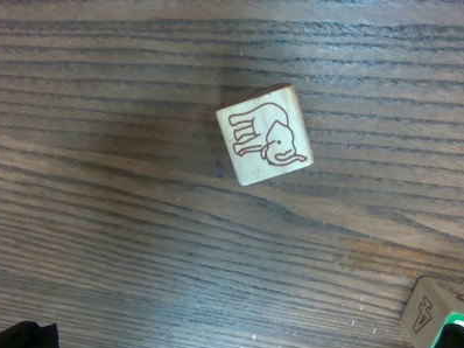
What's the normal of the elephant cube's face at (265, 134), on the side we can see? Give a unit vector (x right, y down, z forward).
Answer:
x=-0.02, y=0.24, z=-0.97
